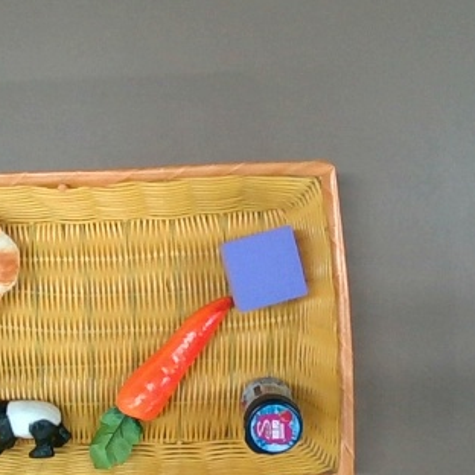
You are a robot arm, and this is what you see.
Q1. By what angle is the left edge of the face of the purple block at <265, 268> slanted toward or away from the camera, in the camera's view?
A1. Toward the camera by 5°

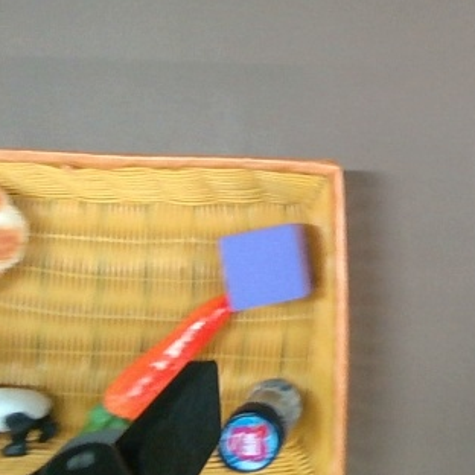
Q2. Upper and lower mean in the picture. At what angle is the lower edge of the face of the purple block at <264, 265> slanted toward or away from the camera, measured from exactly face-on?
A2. Away from the camera by 2°

